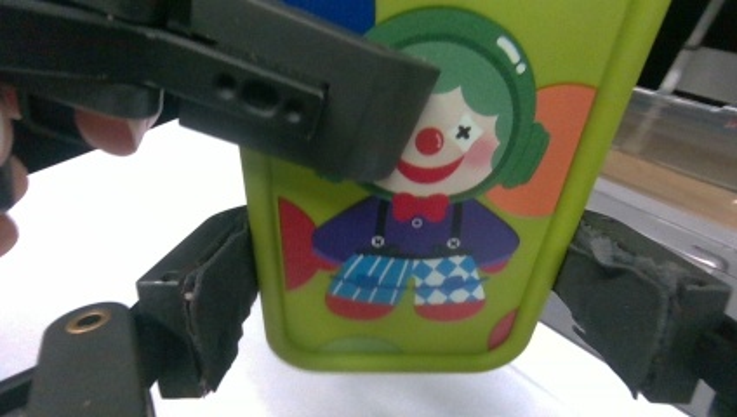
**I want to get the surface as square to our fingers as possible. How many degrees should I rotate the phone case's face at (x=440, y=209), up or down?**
turn it 11° up

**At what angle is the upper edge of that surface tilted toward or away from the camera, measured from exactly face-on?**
29° toward

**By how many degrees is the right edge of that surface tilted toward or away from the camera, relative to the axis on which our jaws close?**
0°

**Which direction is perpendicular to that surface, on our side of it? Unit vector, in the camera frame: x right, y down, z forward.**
x=0.01, y=0.47, z=-0.88

